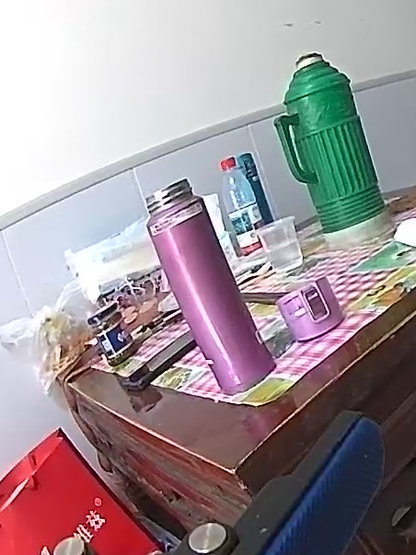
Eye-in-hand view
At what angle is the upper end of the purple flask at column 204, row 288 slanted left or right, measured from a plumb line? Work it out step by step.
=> Ends: upper column 163, row 187; lower column 254, row 384
Axis, lower to upper (right, down, forward): (-0.45, -0.89, -0.10)
Up: (-0.41, -0.90, -0.13)
Result: 2° left
